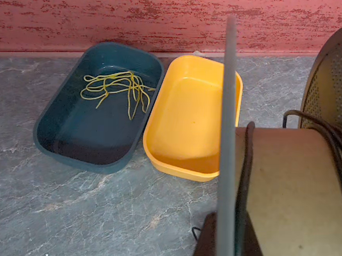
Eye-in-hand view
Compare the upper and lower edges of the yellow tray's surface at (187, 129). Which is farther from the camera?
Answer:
The upper edge
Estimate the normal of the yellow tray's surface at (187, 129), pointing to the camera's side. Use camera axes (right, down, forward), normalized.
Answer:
x=0.06, y=-0.45, z=-0.89
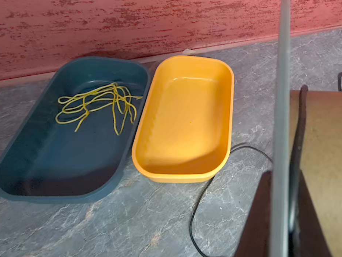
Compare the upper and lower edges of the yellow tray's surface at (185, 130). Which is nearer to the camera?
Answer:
The lower edge
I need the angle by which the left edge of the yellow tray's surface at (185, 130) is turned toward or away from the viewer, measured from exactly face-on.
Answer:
Away from the viewer by 1°
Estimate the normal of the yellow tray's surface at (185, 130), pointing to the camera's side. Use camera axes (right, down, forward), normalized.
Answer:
x=-0.06, y=-0.44, z=-0.90
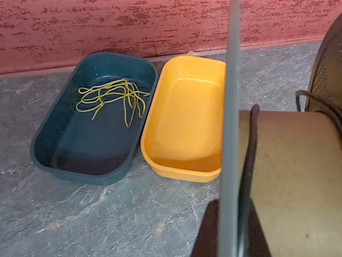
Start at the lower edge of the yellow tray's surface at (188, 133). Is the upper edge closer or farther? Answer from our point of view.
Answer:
Farther
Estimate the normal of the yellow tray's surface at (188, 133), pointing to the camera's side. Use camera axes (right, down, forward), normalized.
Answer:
x=-0.01, y=-0.48, z=-0.88
